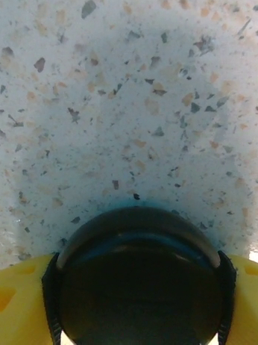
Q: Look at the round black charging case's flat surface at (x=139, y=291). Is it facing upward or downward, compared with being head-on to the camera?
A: Down.
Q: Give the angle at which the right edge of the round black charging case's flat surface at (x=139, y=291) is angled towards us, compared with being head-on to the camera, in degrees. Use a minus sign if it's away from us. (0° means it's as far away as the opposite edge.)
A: 0
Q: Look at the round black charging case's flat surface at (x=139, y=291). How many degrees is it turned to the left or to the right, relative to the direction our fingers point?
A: 0 degrees.
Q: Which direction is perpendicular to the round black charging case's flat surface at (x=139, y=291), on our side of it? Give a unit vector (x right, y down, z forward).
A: (-0.04, 0.26, -0.96)
